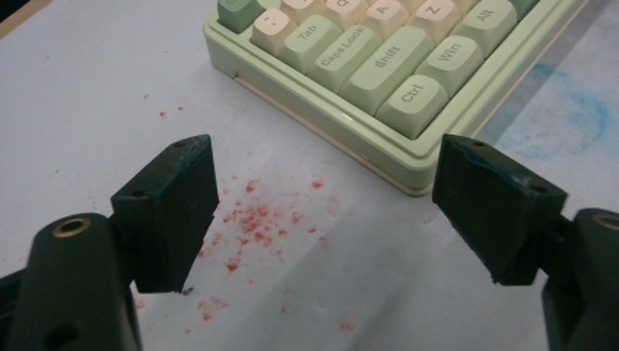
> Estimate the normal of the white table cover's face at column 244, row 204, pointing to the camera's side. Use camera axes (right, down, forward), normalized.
(-0.23, -0.45, -0.86)
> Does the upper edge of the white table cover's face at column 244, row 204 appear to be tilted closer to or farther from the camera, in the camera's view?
farther
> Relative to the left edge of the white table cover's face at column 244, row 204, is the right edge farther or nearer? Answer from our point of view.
nearer
